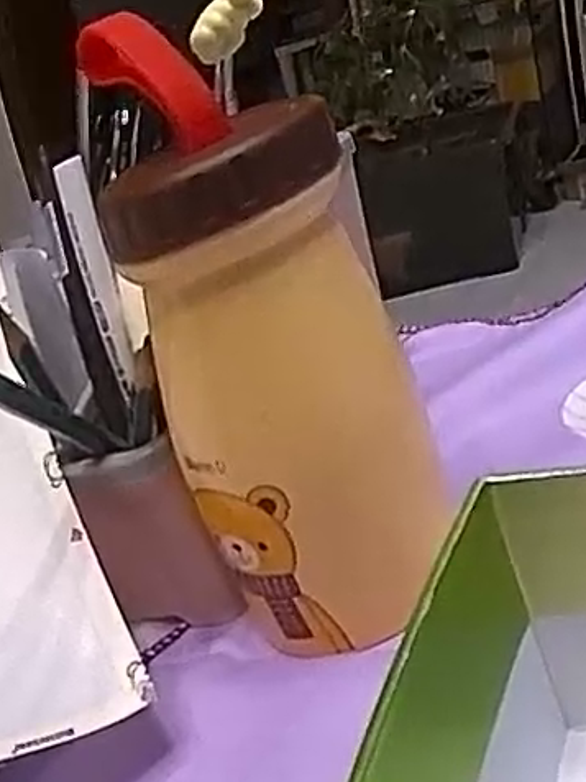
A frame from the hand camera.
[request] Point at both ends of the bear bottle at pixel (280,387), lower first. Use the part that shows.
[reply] (379,642) and (206,128)
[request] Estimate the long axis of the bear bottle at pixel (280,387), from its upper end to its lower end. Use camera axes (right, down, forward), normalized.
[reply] [0.35, 0.88, 0.31]
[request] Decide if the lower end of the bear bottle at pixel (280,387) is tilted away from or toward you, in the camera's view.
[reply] away from me
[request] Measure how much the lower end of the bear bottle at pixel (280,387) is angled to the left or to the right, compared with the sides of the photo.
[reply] to the right by 19 degrees
